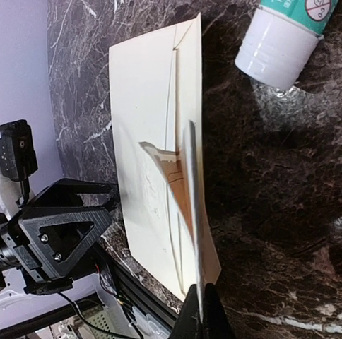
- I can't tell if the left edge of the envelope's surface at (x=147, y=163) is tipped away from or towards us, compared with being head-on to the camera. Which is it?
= away from us
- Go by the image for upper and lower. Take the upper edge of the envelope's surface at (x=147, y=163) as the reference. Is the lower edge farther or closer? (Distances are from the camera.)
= farther
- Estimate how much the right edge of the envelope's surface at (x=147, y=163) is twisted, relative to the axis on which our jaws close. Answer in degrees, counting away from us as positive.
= -48
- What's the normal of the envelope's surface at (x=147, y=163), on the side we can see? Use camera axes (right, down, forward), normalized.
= x=-0.81, y=0.22, z=-0.54
